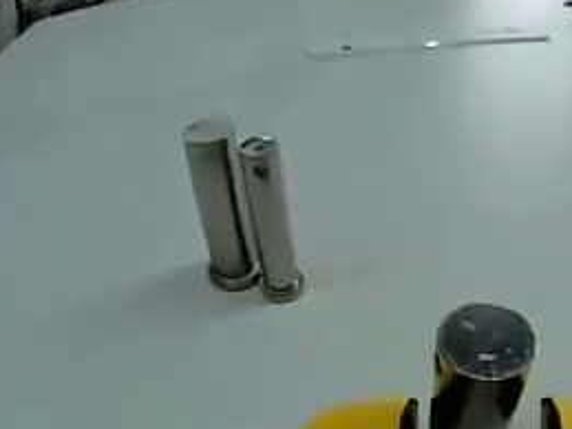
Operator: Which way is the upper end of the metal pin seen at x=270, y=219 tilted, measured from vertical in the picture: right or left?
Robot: left
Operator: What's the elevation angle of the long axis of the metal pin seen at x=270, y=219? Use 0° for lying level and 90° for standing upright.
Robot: 90°
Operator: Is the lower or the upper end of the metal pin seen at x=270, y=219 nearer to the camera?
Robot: upper
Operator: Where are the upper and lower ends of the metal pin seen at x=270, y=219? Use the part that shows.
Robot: x=258, y=137 and x=285, y=301
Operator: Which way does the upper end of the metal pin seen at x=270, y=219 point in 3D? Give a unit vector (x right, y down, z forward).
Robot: x=-0.11, y=-0.80, z=-0.59
